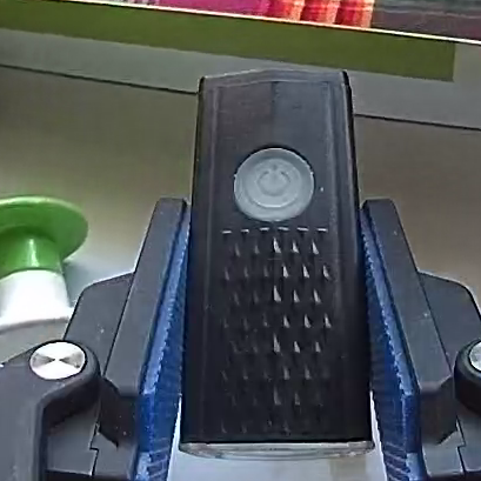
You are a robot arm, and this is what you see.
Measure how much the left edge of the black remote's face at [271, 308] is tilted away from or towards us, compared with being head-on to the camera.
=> 5 deg away
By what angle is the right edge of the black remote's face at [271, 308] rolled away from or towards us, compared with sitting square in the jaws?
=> 5 deg towards
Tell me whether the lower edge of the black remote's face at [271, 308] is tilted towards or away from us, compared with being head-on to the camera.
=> Towards
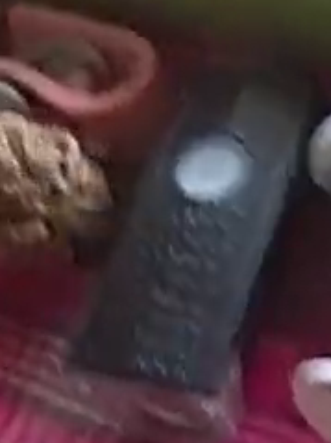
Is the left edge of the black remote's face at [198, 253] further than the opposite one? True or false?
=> True
